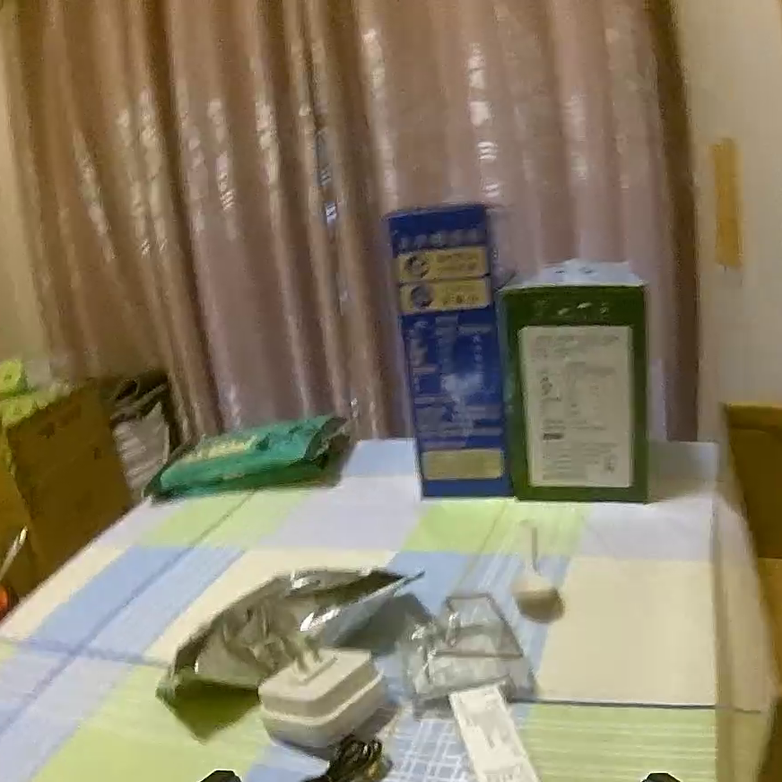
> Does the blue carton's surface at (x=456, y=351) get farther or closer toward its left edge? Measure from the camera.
Farther
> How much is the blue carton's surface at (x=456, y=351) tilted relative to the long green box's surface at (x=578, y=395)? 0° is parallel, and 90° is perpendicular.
2°
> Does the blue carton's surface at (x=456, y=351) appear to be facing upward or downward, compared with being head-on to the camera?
Down
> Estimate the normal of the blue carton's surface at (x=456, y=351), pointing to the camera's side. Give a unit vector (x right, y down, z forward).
[-0.26, 0.26, -0.93]
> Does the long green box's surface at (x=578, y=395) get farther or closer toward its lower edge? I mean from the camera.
Farther
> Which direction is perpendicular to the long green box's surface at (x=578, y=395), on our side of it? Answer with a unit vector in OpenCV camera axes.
[-0.29, 0.26, -0.92]
